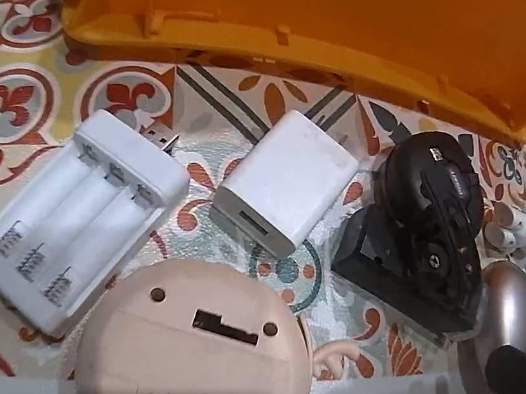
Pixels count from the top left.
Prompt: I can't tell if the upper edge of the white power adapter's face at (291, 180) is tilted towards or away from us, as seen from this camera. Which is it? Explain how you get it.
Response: Normal (right, down, forward): (0.27, -0.35, -0.90)
Result: away from us

